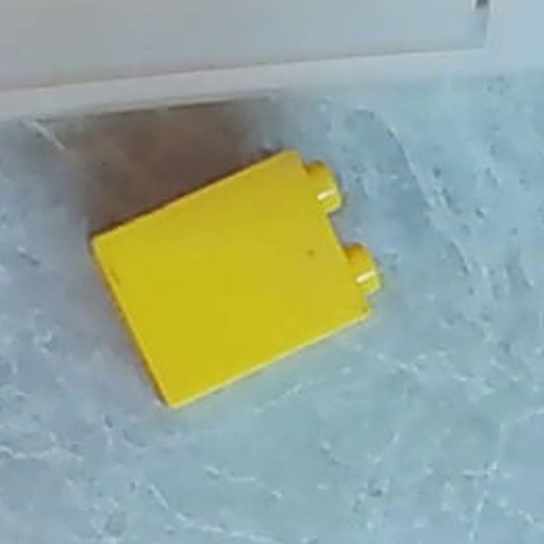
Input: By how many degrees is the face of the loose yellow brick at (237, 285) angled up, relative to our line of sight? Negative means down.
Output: 2
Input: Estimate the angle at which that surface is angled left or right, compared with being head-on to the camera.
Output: Right by 6 degrees
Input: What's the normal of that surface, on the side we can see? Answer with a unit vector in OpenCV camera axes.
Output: x=0.13, y=-0.04, z=-0.99
